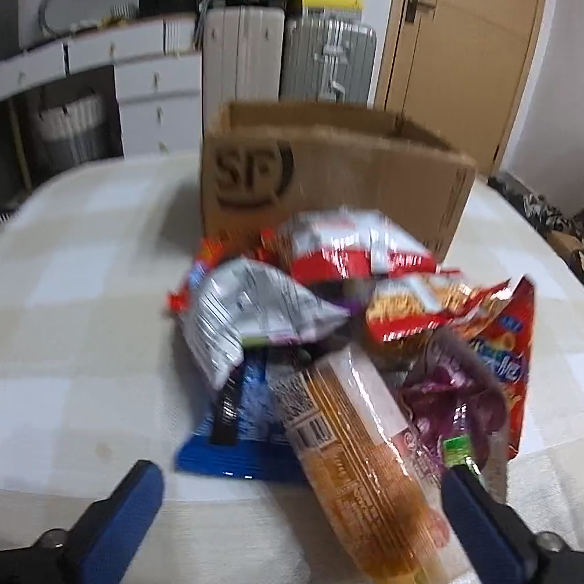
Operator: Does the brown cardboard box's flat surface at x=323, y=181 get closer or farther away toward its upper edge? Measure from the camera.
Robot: closer
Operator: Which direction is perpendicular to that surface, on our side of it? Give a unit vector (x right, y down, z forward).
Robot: x=0.07, y=0.62, z=-0.79
